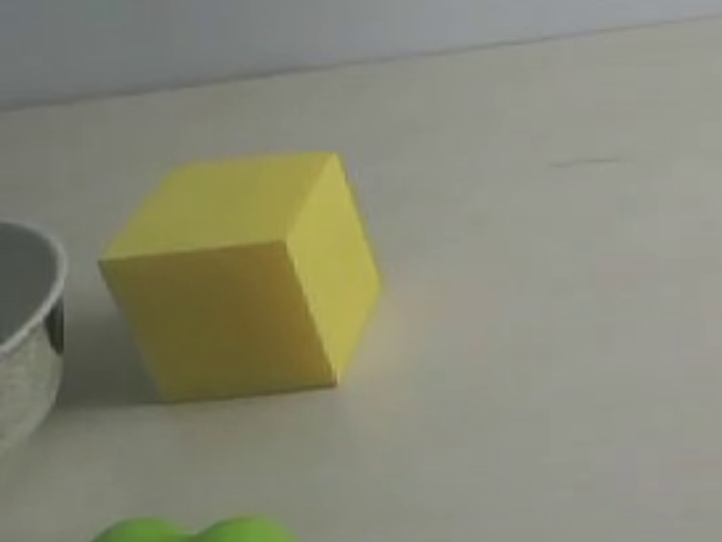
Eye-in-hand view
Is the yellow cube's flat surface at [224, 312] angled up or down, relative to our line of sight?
Down
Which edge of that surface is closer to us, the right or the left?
The right edge
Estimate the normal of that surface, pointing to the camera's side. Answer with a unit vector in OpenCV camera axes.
(-0.26, 0.46, -0.85)
